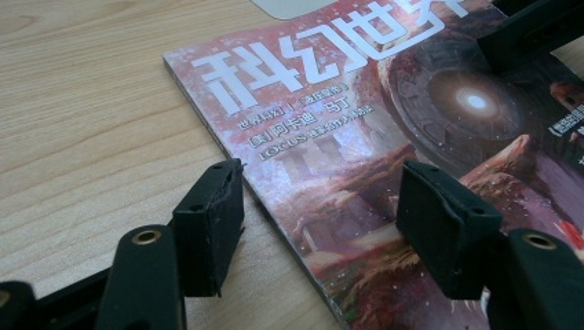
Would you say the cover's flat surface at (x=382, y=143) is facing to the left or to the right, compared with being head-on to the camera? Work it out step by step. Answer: Normal (right, down, forward): x=0.07, y=-0.56, z=-0.83
Result: to the right
